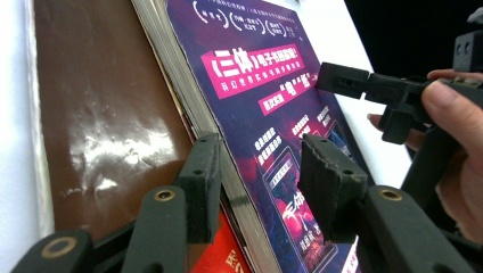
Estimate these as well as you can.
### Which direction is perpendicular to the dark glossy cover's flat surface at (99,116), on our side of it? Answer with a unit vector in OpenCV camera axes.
(0.71, -0.33, -0.63)

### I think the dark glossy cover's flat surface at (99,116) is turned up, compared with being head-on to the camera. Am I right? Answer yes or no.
Yes

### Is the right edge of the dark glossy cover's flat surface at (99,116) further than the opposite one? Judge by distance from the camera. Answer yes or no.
Yes

